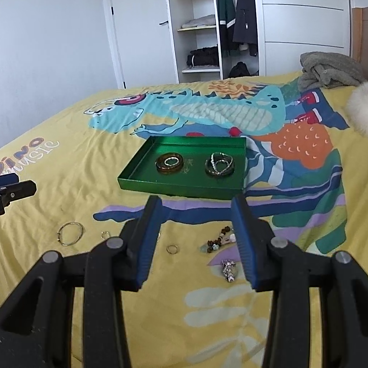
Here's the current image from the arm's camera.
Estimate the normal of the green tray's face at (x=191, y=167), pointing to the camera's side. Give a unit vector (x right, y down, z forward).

[-0.14, -0.74, -0.66]

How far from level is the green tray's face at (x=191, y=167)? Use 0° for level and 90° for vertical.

1°.

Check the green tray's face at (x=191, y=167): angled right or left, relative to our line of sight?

Left.

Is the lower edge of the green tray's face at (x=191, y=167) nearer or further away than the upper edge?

Nearer.

